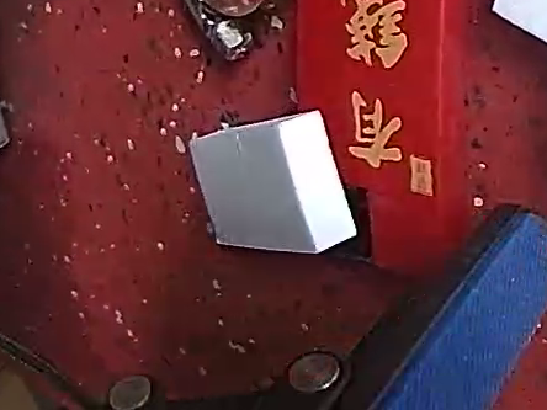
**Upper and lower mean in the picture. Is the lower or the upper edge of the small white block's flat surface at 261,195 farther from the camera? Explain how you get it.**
Normal (right, down, forward): [-0.82, 0.32, -0.47]
Result: Lower.

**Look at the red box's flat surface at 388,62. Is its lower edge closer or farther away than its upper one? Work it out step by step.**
Normal (right, down, forward): [-0.63, 0.39, -0.67]
Result: Farther away.

